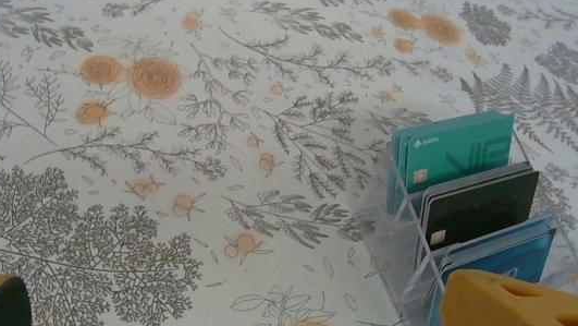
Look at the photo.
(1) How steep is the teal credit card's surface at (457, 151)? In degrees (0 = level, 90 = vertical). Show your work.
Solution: Normal (right, down, forward): x=0.47, y=0.29, z=-0.83
Up: x=0.30, y=-0.46, z=-0.84
Result: 45°
